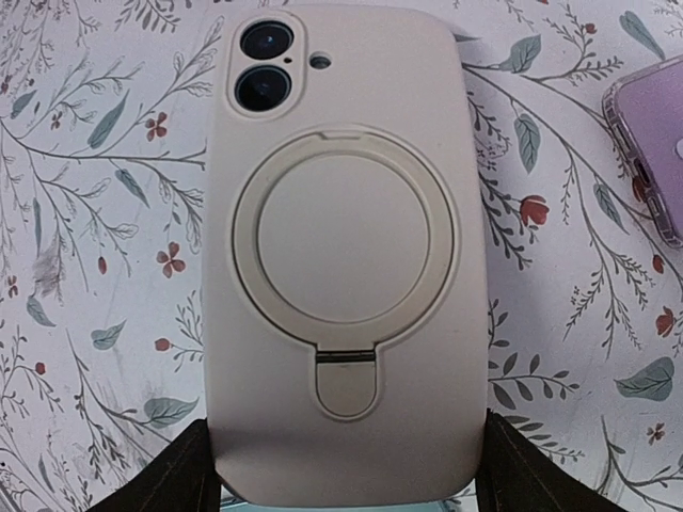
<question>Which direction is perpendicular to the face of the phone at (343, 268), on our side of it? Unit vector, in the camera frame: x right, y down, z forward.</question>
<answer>(0.01, -0.12, -0.99)</answer>
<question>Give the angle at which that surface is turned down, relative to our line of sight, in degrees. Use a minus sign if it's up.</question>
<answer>-5</answer>
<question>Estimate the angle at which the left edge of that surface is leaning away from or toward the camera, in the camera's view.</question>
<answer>1° toward</answer>
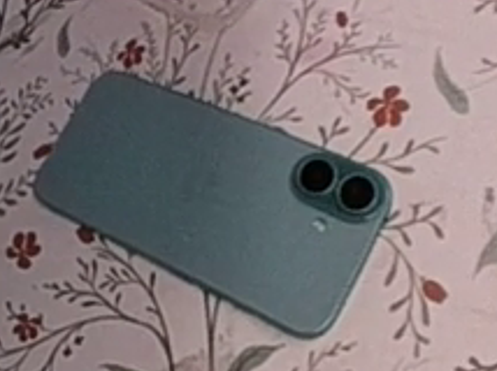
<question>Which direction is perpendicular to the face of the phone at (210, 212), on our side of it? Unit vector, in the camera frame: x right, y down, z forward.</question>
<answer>(-0.19, -0.37, -0.91)</answer>
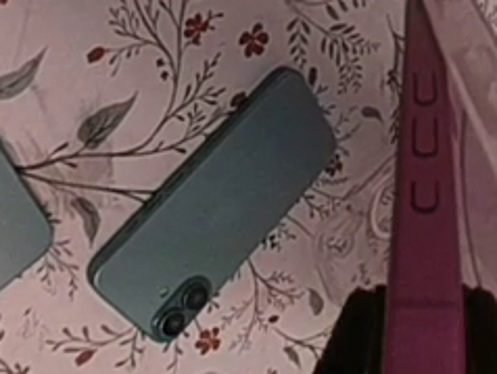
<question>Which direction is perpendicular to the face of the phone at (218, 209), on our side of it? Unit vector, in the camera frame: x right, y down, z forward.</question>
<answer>(0.63, 0.36, -0.68)</answer>
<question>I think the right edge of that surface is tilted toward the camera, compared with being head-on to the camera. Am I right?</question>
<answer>no</answer>
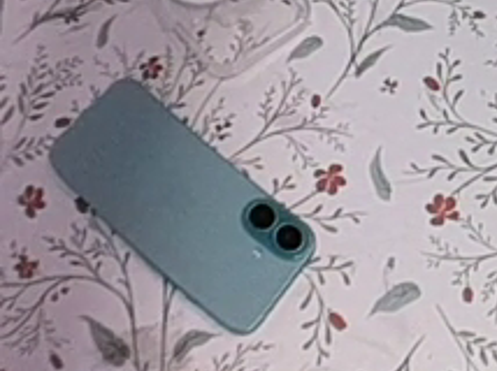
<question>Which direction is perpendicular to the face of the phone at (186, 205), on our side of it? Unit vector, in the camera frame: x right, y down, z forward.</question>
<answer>(-0.10, -0.36, -0.93)</answer>
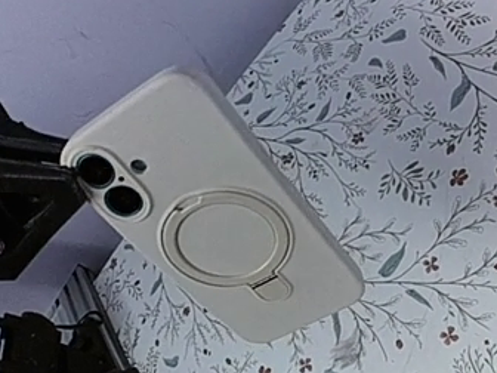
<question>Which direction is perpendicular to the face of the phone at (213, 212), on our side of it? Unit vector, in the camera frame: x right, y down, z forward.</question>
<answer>(-0.02, 0.56, -0.83)</answer>
